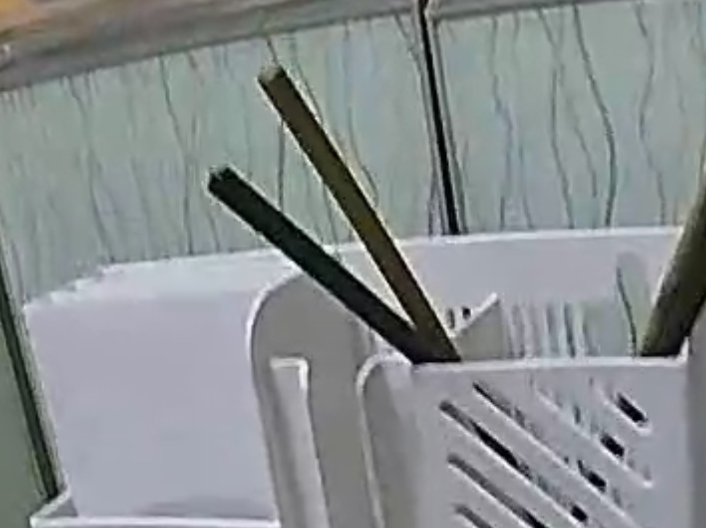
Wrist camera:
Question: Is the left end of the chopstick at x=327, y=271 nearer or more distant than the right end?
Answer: Nearer.

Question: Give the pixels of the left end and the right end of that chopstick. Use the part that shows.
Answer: x=211, y=173 and x=442, y=372

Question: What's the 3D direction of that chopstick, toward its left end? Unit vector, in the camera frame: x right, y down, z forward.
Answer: x=-0.70, y=-0.62, z=-0.35

